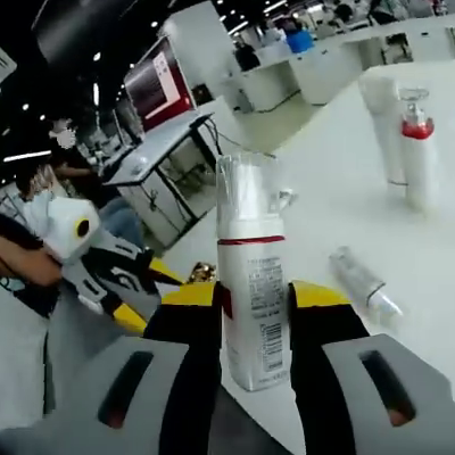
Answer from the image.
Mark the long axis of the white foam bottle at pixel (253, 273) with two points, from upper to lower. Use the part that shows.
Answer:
(243, 153) and (265, 389)
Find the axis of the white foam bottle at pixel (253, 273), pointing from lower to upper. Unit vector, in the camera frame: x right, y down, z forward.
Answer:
[-0.08, -0.99, -0.07]
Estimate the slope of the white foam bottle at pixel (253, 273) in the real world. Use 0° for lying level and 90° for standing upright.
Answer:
48°
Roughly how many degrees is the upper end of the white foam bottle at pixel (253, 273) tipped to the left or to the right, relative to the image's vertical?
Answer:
To the left by 5°
